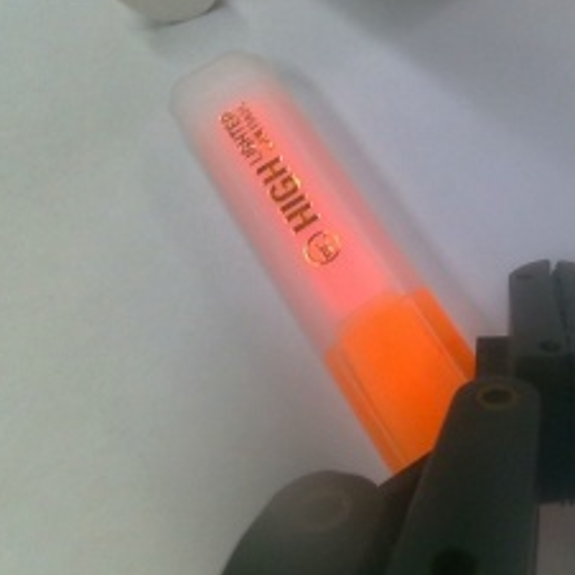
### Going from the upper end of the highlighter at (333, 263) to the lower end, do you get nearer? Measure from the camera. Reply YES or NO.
YES

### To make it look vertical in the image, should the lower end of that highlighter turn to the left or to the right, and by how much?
Turn it 34 deg to the left

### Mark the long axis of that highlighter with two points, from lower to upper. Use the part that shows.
(449, 435) and (202, 66)

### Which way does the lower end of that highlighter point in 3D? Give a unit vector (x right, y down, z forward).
x=0.45, y=0.76, z=-0.47

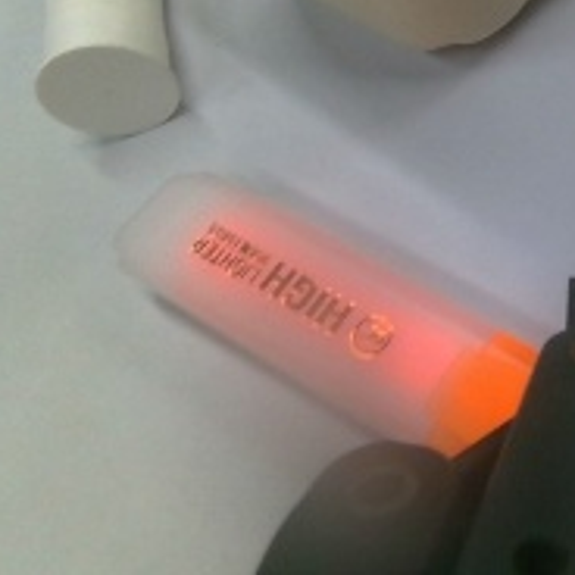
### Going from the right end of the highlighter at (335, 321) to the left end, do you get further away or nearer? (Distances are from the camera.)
Further away

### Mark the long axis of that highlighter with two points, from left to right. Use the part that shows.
(140, 206) and (508, 421)

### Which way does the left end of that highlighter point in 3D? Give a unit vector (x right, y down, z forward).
x=-0.68, y=-0.44, z=0.59

